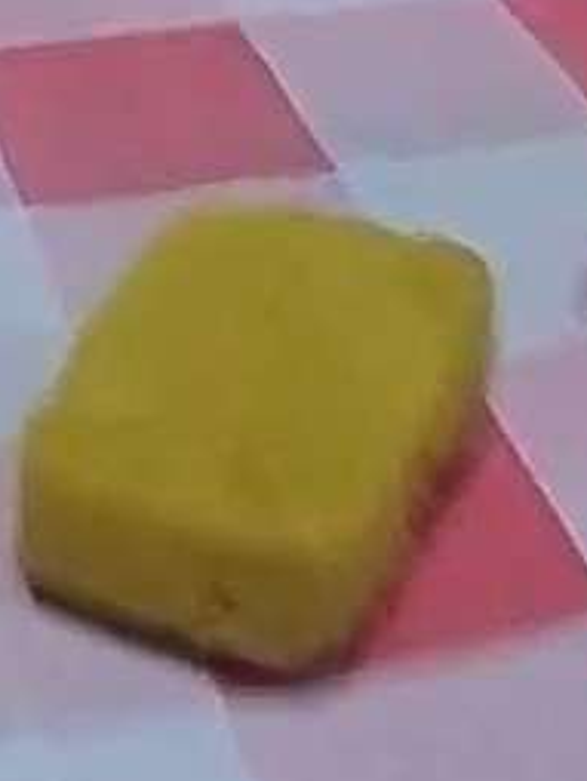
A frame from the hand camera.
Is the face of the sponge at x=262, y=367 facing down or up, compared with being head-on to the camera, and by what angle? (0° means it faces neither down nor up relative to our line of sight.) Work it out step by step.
Normal (right, down, forward): (0.04, -0.76, -0.64)
Result: 51 degrees up

